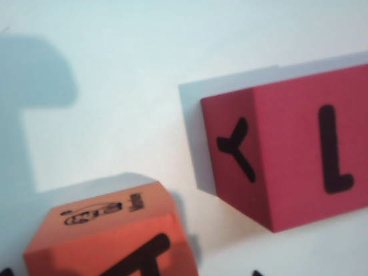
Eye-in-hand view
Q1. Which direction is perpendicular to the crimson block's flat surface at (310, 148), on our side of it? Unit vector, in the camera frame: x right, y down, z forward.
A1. x=0.23, y=0.04, z=-0.97

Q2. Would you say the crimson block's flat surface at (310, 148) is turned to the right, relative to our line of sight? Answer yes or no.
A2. yes

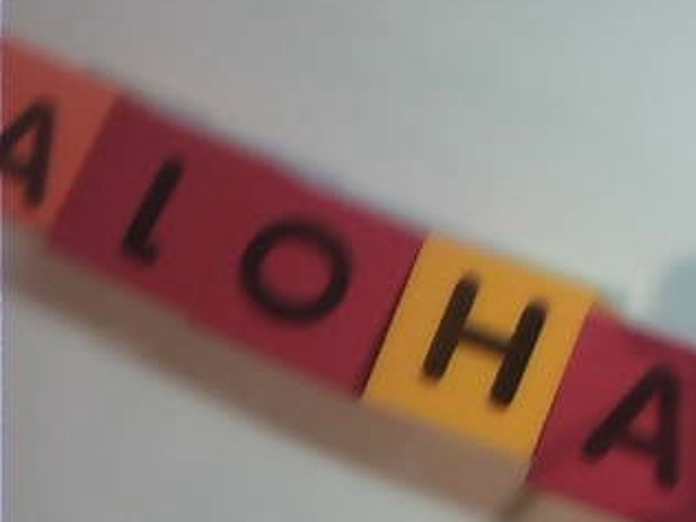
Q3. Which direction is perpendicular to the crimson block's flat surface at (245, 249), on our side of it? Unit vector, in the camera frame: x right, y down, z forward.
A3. x=-0.44, y=-0.26, z=-0.86

